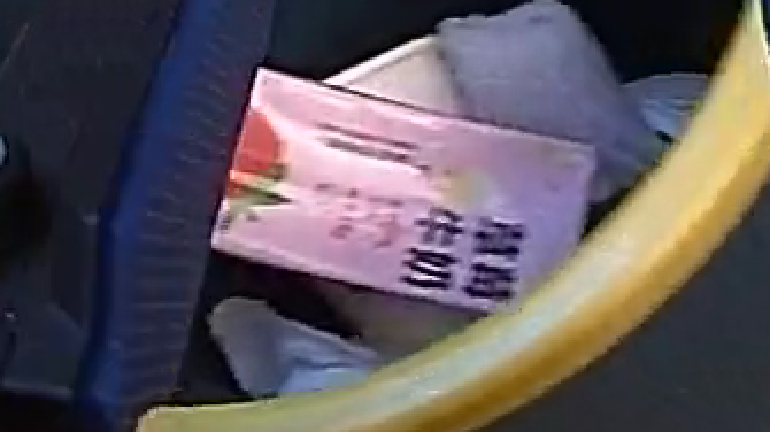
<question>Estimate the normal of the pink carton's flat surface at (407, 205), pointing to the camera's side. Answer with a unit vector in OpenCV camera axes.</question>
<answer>(0.12, 0.01, -0.99)</answer>
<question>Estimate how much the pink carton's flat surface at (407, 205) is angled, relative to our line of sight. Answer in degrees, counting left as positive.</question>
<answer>-8</answer>
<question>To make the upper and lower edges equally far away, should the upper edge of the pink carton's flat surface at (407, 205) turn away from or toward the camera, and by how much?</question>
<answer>0°</answer>
